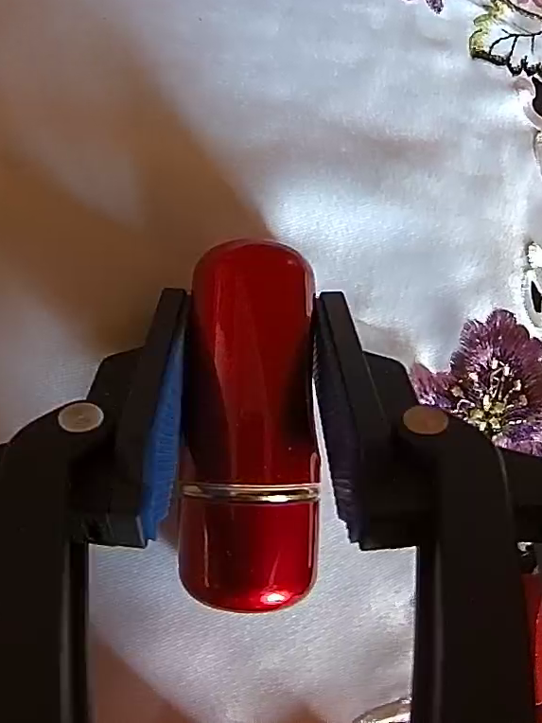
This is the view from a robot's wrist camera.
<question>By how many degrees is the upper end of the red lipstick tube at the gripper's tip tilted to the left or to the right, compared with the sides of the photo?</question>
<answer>to the right by 1 degree</answer>
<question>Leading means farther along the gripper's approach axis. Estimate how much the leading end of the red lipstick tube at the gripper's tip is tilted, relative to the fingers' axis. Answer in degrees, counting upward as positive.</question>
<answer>48</answer>
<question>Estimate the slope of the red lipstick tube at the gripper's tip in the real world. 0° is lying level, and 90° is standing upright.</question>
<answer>0 degrees</answer>
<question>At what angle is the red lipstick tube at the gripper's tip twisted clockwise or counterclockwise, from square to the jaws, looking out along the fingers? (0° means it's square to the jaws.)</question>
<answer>clockwise by 1 degree</answer>
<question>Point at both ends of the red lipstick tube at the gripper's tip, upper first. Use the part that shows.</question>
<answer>(251, 241) and (247, 612)</answer>
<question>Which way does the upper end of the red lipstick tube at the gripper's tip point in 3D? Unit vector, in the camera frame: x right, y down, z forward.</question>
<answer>x=0.00, y=-0.99, z=0.12</answer>
